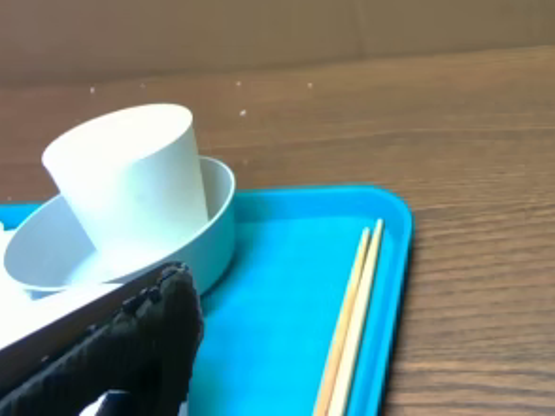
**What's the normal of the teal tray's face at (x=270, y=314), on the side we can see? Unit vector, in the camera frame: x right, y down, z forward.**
(-0.27, -0.79, -0.56)

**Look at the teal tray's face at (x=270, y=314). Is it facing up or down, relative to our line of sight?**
Up

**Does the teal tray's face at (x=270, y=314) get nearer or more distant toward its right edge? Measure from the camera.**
Nearer

